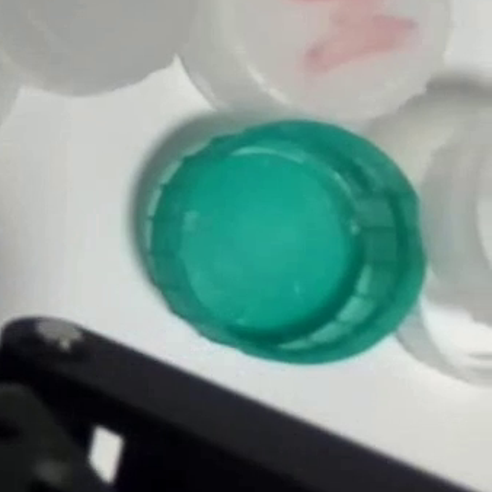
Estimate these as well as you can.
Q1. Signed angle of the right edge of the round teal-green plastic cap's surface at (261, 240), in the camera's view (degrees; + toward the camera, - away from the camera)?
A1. -36

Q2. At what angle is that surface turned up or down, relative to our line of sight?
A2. down by 2°

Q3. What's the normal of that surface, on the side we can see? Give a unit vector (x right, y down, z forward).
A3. x=0.58, y=0.04, z=-0.81

